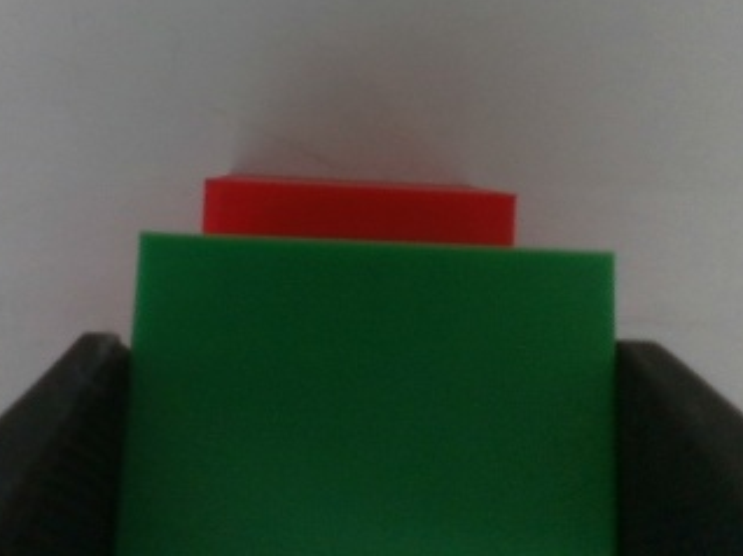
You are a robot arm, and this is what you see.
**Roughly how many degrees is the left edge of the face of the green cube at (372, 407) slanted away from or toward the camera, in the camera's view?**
Toward by 3°

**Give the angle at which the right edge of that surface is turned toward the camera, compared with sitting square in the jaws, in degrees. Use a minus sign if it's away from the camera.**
1

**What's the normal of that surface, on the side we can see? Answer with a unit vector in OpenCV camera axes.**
x=0.04, y=-0.10, z=-0.99

